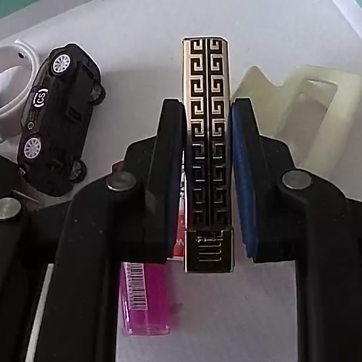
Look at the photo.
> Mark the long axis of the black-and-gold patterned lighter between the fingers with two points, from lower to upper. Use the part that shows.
(209, 273) and (203, 36)
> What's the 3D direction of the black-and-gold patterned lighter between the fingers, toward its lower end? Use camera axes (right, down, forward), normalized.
[0.01, 1.00, -0.08]
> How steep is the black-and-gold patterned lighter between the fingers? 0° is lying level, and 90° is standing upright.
8°.
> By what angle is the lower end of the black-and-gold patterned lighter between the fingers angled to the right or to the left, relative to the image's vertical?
1° to the right.
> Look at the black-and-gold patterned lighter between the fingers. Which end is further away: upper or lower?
The upper end.
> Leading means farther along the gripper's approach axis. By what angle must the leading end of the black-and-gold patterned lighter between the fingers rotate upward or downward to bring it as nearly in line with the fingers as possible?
Turn it 45° downward.
